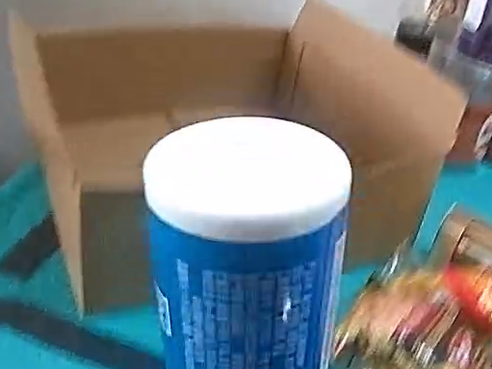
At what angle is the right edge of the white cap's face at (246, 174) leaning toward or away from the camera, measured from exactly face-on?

2° away from the camera

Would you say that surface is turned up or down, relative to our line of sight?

Up

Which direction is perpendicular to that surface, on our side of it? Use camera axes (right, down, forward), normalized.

(0.02, -0.84, -0.54)

